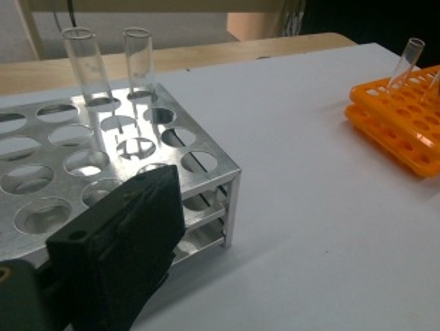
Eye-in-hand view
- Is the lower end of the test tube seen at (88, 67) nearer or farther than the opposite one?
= farther
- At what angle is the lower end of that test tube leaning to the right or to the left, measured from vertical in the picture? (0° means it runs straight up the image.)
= right by 19°
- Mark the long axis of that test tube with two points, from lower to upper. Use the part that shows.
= (100, 103) and (75, 27)
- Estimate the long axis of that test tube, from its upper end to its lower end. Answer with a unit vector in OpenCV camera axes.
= x=0.03, y=0.73, z=0.69
